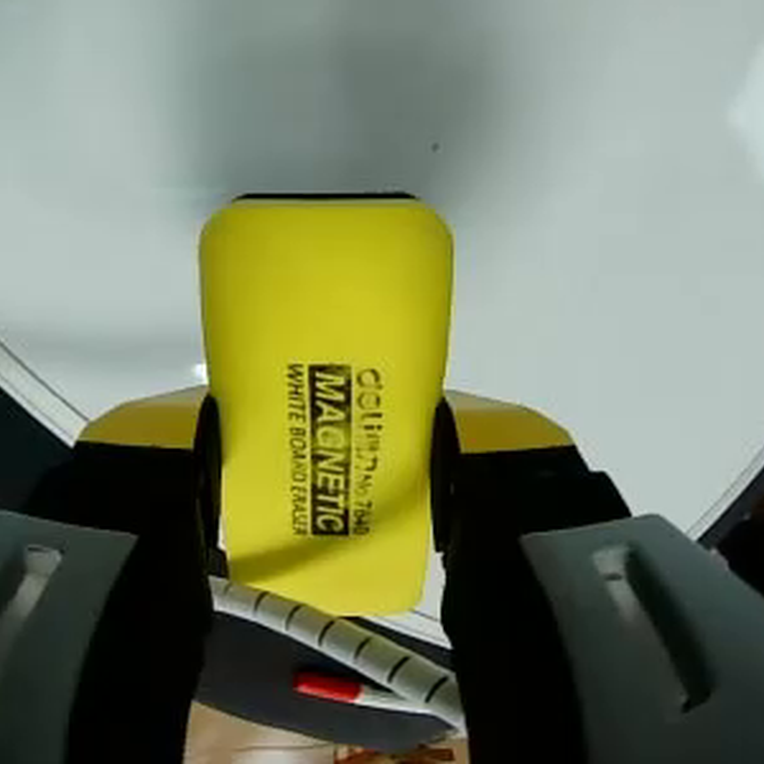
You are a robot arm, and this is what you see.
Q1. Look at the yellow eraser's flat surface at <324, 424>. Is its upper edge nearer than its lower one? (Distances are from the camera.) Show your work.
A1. Normal (right, down, forward): (0.09, 0.39, -0.91)
Result: yes

